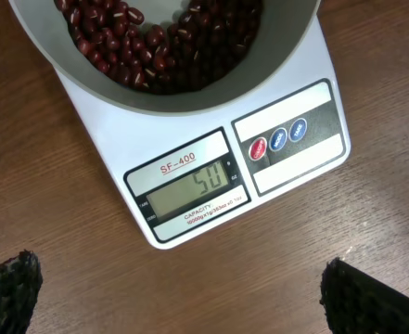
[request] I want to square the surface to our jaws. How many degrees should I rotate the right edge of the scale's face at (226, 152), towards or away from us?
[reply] turn it 10 degrees towards us
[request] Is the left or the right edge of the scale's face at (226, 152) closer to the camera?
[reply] the left edge
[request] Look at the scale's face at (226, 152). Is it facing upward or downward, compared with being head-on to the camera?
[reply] downward
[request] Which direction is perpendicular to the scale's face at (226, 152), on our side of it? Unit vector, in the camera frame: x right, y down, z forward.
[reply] (0.22, 0.27, -0.94)
